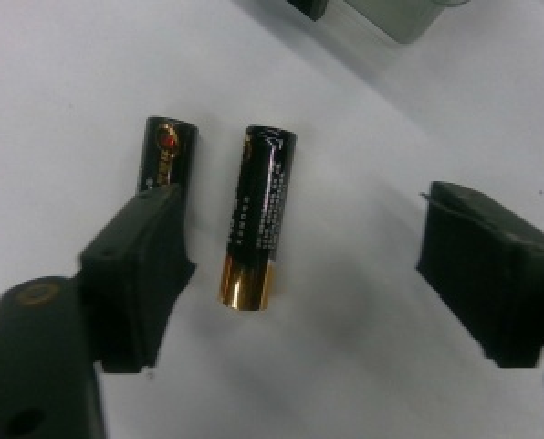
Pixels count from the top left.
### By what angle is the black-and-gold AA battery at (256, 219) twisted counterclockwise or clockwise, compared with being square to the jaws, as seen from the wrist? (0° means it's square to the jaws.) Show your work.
Ends: upper (272, 127); lower (240, 310)
Axis, lower to upper (right, down, forward): [0.18, -0.98, -0.13]
Fingers: [0.00, -0.29, 0.96]
Result: 10 degrees CW

